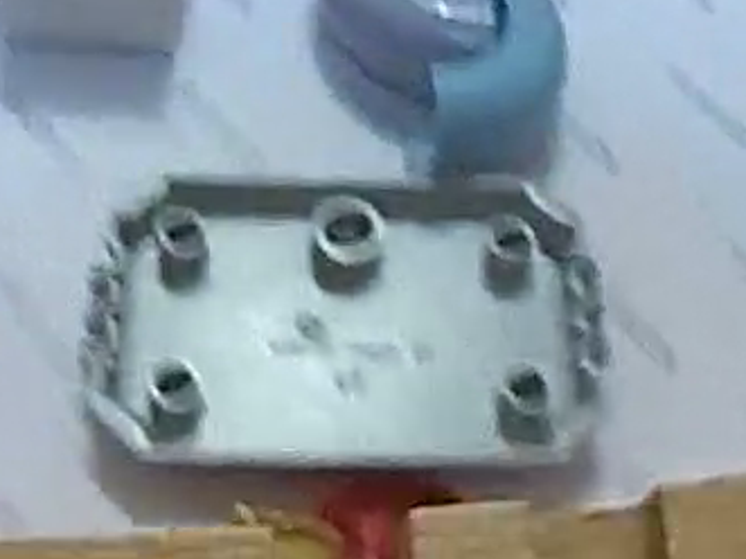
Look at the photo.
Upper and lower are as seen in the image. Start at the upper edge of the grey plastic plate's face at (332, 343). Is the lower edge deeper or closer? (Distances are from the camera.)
closer
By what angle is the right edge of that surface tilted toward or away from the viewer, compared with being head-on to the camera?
away by 3 deg
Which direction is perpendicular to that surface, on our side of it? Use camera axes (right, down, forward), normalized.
x=0.07, y=-0.54, z=-0.84
